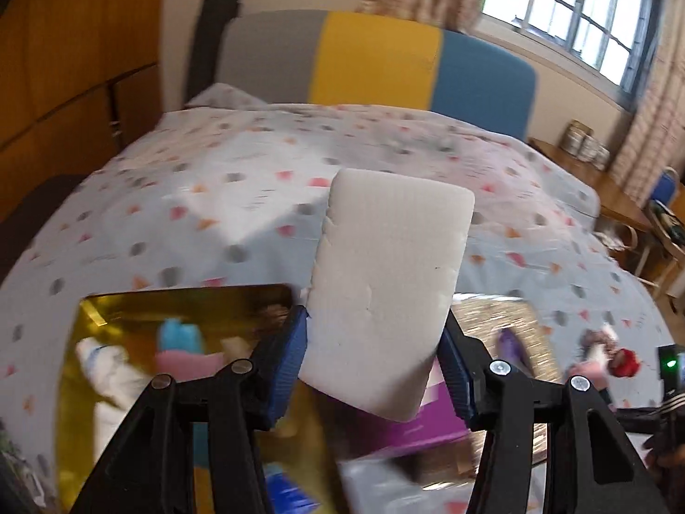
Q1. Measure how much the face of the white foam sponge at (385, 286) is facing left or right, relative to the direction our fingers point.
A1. 17 deg left.

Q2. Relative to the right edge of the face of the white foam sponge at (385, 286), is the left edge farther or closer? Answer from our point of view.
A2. Farther.

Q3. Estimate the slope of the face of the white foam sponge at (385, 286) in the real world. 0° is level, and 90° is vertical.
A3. 50 deg.

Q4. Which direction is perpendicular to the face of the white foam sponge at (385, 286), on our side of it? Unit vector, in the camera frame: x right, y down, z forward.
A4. [-0.35, 0.01, -0.94]

